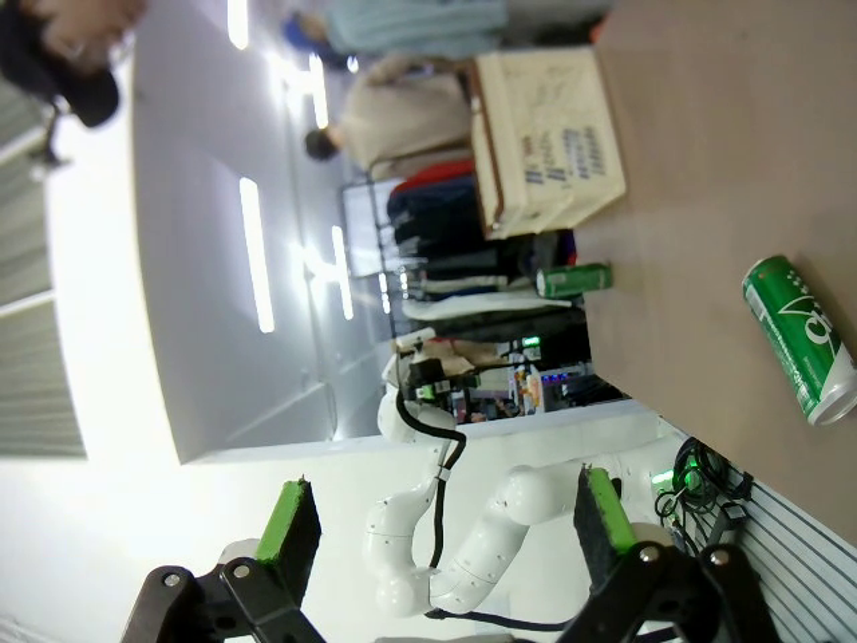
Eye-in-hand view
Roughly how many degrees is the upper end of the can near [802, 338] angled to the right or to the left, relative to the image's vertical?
29 degrees left.
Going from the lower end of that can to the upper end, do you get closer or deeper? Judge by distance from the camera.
Deeper.
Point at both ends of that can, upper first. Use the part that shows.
[757, 263] and [841, 417]
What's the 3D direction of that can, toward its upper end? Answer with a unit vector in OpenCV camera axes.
(-0.03, -0.74, 0.67)
